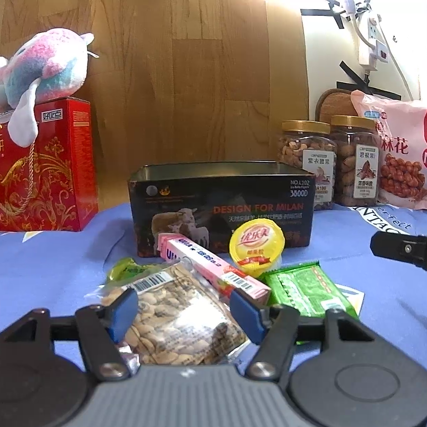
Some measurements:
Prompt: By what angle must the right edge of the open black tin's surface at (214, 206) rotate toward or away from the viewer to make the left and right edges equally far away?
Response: Turn it toward the viewer by 8 deg.

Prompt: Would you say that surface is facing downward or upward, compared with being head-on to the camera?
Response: Down.

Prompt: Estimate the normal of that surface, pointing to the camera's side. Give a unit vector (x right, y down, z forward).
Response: (0.13, 0.30, -0.95)

